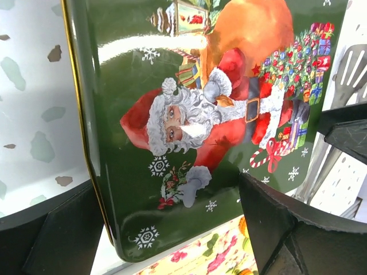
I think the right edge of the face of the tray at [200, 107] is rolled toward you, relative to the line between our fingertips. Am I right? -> no
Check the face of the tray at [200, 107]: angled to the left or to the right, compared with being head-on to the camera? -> right
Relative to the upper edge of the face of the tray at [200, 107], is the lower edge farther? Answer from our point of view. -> yes
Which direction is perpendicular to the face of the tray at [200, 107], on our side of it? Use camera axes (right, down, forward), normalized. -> [0.49, 0.31, -0.81]
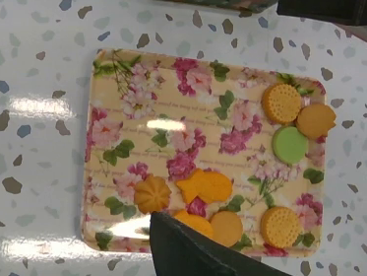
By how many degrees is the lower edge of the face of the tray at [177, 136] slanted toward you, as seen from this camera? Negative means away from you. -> 5
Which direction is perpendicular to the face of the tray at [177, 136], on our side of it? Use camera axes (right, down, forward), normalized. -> [0.49, -0.07, -0.87]
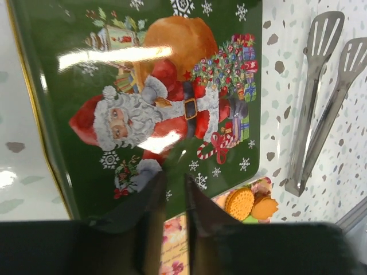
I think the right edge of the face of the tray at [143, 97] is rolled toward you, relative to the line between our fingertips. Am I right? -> no
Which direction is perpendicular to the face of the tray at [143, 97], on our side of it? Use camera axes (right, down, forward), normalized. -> [0.52, 0.21, -0.83]
